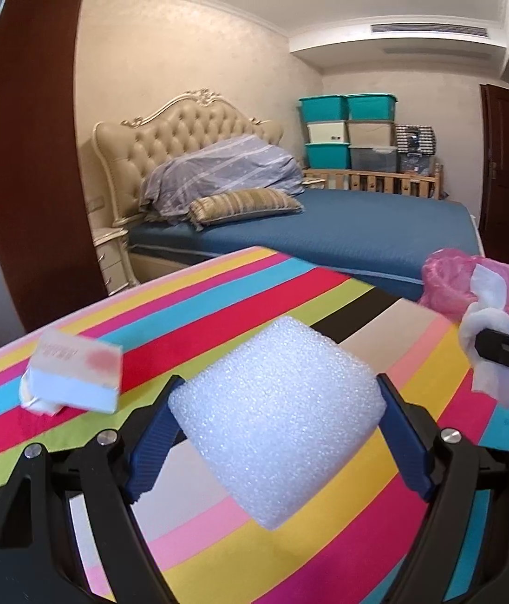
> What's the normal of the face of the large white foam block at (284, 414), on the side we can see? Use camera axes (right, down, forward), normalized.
x=0.02, y=-0.68, z=-0.73
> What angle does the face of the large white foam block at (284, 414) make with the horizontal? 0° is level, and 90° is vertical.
20 degrees
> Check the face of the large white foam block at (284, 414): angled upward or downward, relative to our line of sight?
Upward
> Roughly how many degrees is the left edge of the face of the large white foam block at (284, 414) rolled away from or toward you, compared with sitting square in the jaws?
4 degrees toward me
